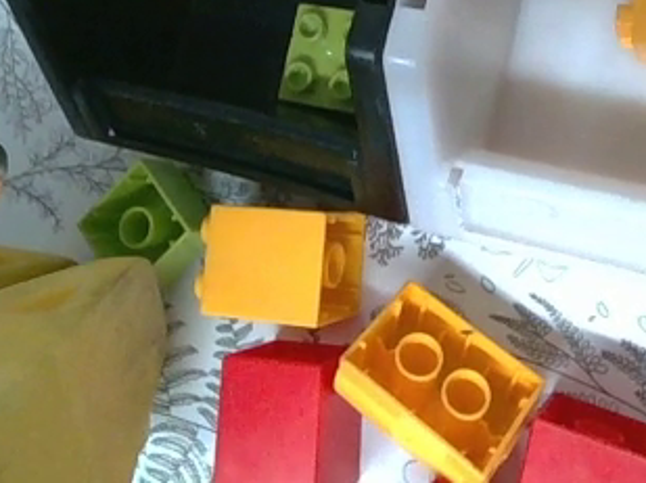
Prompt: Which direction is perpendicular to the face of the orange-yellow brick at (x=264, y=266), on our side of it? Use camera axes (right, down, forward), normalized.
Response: x=-0.42, y=0.04, z=-0.91

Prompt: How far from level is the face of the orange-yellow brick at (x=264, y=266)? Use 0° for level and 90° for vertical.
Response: 1 degree

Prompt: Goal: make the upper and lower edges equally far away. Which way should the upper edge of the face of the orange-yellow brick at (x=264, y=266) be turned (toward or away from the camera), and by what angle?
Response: Turn it away from the camera by 4 degrees

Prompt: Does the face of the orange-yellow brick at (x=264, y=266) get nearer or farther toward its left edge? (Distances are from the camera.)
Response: Farther

